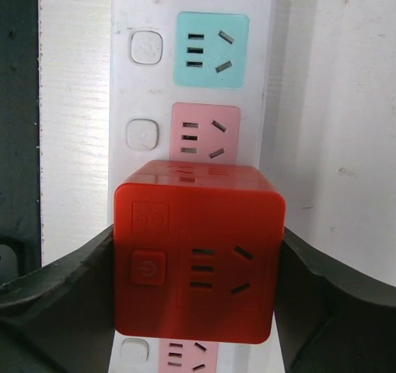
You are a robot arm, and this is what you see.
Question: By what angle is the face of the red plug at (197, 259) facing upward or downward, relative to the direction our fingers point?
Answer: 41° up.

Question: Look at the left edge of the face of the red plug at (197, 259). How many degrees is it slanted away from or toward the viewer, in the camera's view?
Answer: 2° away.

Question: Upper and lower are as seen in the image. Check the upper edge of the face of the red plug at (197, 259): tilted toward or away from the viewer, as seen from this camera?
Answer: Toward.

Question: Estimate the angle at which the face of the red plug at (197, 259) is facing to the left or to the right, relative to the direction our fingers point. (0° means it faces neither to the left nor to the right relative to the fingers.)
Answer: 2° left.

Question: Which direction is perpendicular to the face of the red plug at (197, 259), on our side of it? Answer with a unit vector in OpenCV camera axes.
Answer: [-0.03, 0.16, -0.99]

